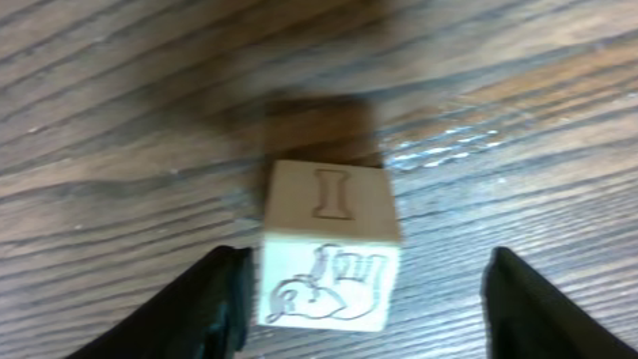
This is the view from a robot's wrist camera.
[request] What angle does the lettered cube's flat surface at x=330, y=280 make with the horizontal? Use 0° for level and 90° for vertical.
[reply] 1°.
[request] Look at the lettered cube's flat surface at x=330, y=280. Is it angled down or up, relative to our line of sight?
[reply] Down.
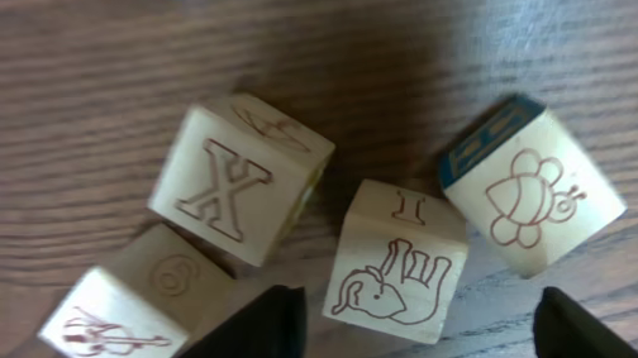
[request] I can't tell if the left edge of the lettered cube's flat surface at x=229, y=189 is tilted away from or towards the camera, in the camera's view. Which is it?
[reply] Away.
